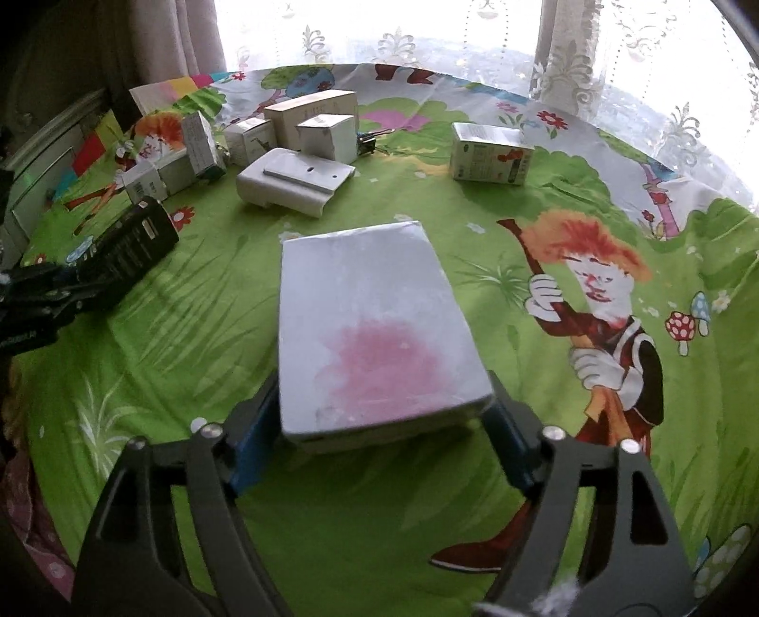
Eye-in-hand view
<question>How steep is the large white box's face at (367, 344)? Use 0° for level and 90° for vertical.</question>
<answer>0°.</answer>
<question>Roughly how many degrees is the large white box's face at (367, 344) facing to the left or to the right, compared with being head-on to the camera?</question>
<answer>Left by 3°.</answer>
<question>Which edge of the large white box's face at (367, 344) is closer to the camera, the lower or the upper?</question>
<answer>Lower.</answer>
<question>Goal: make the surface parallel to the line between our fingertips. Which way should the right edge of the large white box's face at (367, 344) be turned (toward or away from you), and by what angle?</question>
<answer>Turn it away from me by 1°.</answer>
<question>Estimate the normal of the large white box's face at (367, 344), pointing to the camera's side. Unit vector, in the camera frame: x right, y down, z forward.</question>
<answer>[-0.01, -0.58, -0.81]</answer>
